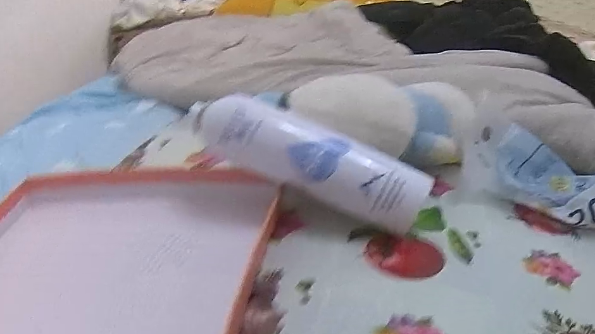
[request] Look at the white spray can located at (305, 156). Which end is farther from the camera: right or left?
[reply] the left end
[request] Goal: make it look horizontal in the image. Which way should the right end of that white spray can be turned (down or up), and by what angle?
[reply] turn it up by 25°
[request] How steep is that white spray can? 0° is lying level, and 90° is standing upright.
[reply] 16°
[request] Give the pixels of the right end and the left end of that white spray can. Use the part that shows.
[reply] (419, 212) and (192, 107)
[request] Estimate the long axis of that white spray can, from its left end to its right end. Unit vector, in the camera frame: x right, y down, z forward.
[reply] x=0.88, y=0.44, z=-0.20
